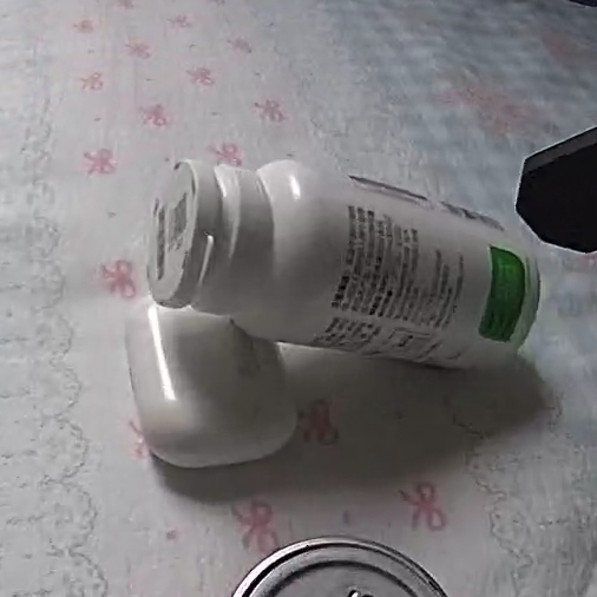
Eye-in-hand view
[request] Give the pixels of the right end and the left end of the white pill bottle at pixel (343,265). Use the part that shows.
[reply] (532,322) and (151,221)
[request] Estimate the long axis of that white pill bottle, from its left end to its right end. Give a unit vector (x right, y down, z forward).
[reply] x=0.91, y=0.21, z=0.36
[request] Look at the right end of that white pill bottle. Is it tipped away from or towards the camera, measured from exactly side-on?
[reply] Away.
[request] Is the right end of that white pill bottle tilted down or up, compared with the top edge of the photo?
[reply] Down.
